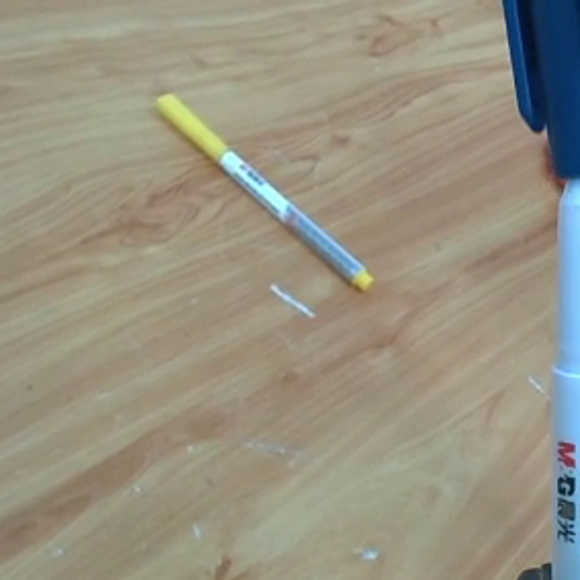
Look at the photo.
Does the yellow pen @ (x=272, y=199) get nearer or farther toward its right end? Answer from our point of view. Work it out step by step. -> Ends: right (x=370, y=285); left (x=159, y=98)
Axis, left to right (right, down, forward): (0.72, 0.64, -0.28)
Result: Nearer.
